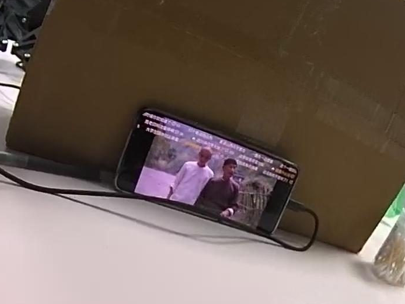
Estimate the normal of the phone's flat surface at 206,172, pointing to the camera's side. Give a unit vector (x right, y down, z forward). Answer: (0.28, 0.15, -0.95)
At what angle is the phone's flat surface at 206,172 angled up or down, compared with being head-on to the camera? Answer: Down by 12°.
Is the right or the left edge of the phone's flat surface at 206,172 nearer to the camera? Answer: Left.
